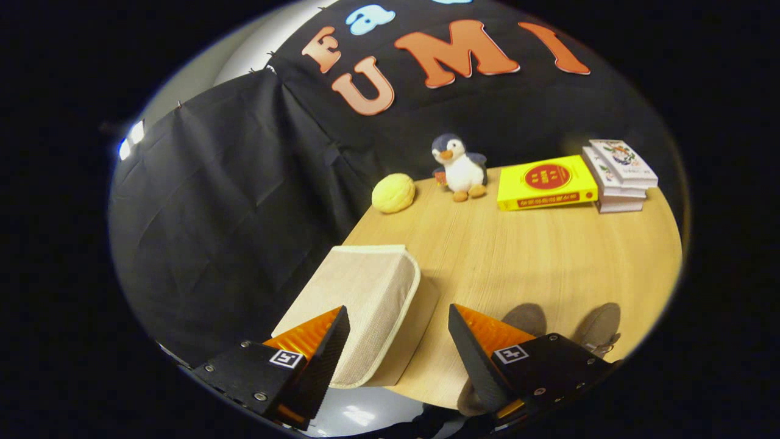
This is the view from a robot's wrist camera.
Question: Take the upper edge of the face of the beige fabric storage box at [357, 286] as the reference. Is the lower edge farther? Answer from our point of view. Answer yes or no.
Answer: no

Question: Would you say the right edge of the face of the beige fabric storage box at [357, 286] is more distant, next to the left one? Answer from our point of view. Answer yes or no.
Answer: no

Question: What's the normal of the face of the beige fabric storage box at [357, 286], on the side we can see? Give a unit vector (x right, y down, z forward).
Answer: [-0.52, -0.70, -0.48]

